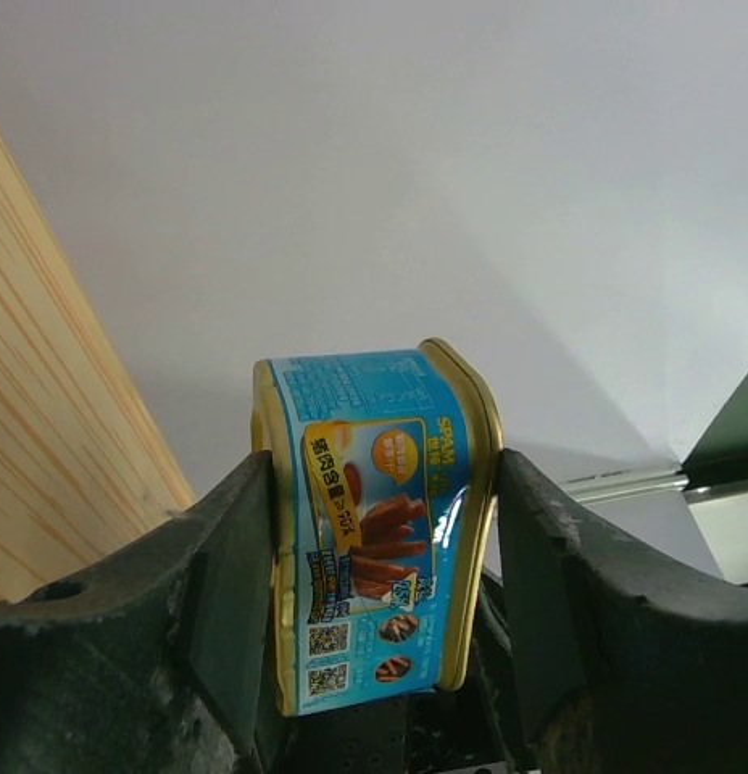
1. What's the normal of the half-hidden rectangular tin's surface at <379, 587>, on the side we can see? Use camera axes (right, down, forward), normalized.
(0.24, 0.43, -0.87)
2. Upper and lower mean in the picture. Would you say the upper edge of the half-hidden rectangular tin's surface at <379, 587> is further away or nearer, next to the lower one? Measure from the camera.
nearer
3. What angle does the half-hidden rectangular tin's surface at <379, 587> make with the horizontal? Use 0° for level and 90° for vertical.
83 deg
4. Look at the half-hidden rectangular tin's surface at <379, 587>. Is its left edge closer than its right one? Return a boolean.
true
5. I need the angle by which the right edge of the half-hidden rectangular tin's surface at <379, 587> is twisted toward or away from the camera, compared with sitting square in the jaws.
15 deg away
